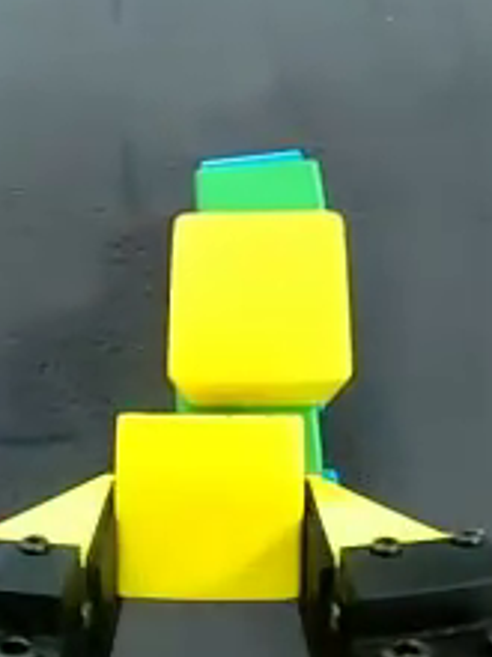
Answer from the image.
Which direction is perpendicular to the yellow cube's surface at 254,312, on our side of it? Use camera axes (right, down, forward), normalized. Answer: x=0.00, y=-0.22, z=-0.98
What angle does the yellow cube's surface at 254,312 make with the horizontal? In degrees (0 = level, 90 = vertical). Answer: 2°
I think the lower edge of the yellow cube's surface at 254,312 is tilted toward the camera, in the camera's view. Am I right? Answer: yes
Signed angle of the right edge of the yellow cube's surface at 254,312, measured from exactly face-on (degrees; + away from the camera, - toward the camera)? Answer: 1
